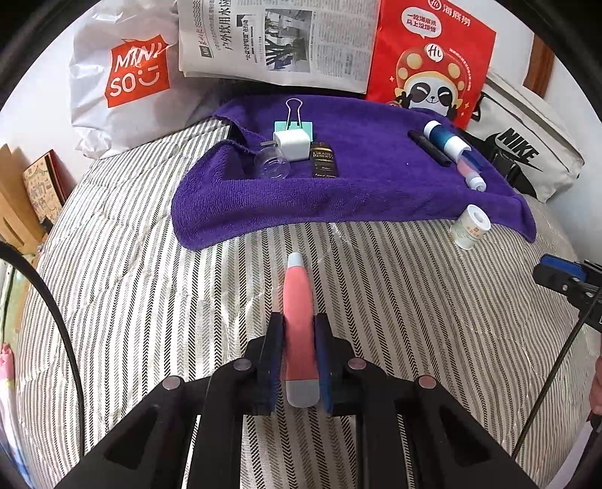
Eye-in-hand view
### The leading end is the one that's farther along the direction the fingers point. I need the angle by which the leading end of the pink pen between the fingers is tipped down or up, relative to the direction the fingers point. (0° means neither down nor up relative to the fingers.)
43 degrees up

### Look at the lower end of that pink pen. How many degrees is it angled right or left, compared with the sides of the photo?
2 degrees right

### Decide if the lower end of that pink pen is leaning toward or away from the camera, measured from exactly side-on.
Toward the camera

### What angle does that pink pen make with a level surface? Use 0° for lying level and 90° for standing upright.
2 degrees

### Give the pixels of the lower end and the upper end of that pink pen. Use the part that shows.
303,407 and 296,252

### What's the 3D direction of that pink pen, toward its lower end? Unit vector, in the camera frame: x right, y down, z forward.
(0.04, 0.81, -0.58)

